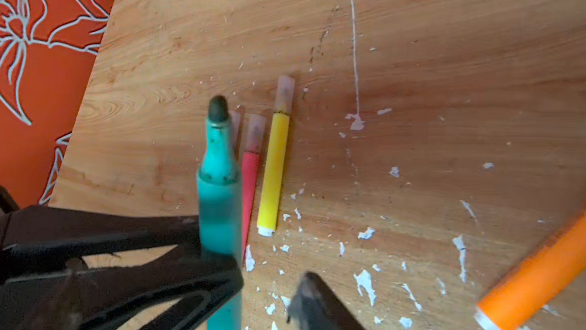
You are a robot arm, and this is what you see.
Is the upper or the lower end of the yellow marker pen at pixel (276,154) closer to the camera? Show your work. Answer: Ends: lower (264,236); upper (287,76)
Axis, upper to lower (right, down, forward): (-0.15, 0.97, -0.18)
Result: lower
